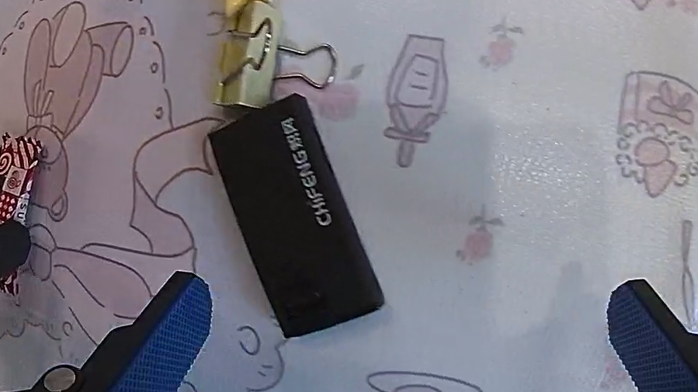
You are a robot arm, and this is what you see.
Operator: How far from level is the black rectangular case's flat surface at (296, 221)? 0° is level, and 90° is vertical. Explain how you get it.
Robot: Normal (right, down, forward): (-0.20, 0.05, -0.98)
Up: (-0.20, 0.05, -0.98)
Result: 0 degrees
